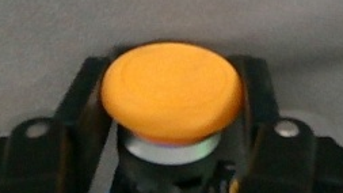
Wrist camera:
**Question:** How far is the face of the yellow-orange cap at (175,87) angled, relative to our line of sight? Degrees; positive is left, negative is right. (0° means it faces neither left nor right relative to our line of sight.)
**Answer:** 1

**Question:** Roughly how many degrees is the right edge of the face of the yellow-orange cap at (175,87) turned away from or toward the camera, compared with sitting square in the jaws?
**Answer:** 1° away

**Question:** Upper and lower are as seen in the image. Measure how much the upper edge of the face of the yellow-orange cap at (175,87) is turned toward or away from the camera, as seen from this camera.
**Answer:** 40° away

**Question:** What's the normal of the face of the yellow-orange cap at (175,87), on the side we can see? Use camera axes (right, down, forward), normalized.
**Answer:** (-0.02, -0.63, -0.78)

